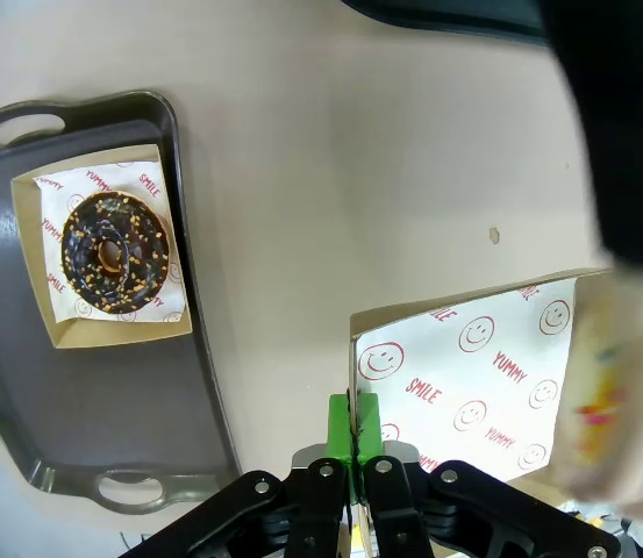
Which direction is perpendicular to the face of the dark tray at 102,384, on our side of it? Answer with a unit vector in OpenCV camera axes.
x=0.08, y=0.34, z=-0.94

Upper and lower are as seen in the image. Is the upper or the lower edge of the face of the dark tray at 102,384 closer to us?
the upper edge

